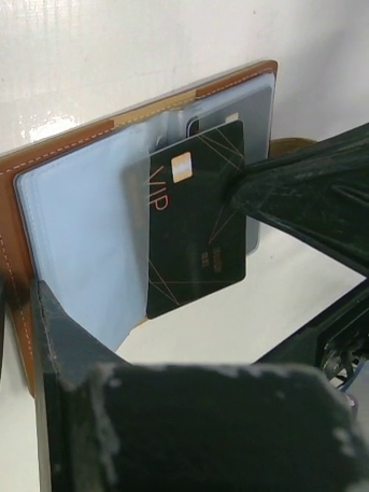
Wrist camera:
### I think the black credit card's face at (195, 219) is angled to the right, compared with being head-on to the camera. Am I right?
Yes

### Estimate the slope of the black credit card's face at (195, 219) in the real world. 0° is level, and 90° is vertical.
11 degrees

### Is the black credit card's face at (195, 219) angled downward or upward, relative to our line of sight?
Down

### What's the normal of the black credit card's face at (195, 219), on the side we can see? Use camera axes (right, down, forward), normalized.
x=0.63, y=0.38, z=-0.67

